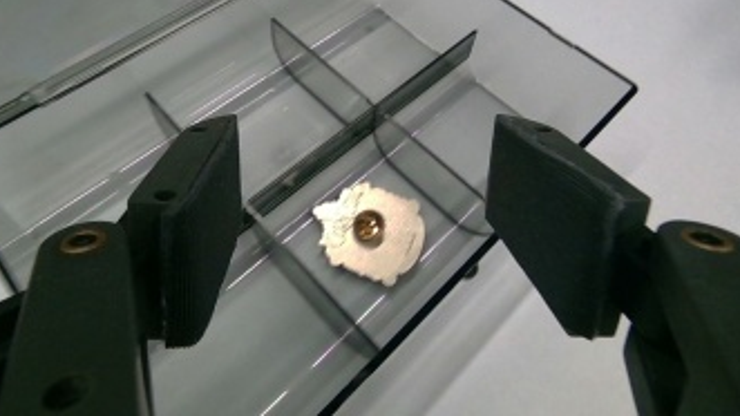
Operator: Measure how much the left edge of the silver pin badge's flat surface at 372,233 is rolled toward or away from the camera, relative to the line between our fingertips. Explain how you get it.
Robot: Normal (right, down, forward): x=0.14, y=-0.42, z=-0.90
Line between the fingertips: x=1.00, y=0.00, z=0.07
Result: 4° toward.
